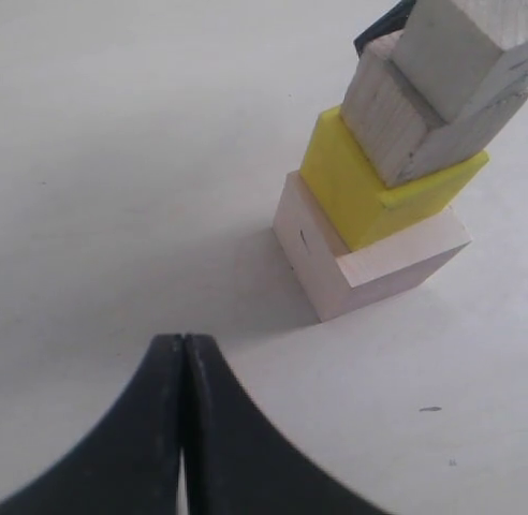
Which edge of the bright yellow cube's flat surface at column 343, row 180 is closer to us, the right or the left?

the right edge

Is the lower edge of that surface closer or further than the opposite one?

further

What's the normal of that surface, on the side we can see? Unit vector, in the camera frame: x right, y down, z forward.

[-0.87, 0.41, -0.29]

